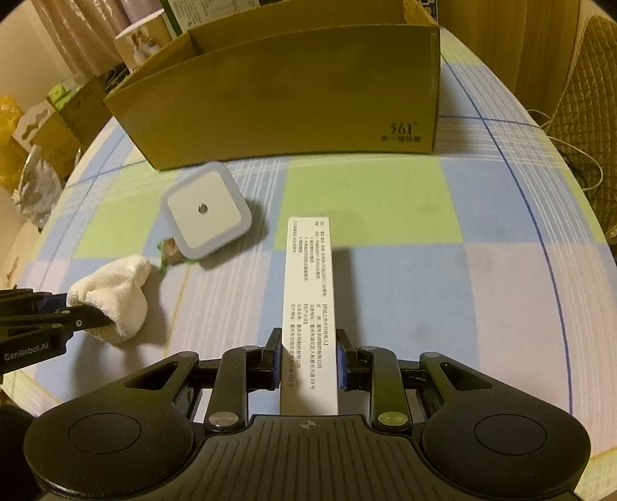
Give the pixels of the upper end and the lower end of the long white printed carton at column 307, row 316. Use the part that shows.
column 307, row 216 and column 307, row 415
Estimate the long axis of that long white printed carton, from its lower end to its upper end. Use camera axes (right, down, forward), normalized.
x=-0.01, y=-0.82, z=0.57
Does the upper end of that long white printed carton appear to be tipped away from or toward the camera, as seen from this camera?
away
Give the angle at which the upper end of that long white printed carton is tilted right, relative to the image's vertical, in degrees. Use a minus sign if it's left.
0
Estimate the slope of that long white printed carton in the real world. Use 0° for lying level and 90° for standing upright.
2°
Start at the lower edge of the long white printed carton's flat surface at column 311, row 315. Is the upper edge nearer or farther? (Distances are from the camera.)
farther
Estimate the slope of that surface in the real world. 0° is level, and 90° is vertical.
11°
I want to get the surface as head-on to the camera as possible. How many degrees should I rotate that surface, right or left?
0°
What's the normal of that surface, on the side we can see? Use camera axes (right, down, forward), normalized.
x=-0.01, y=-0.57, z=-0.82
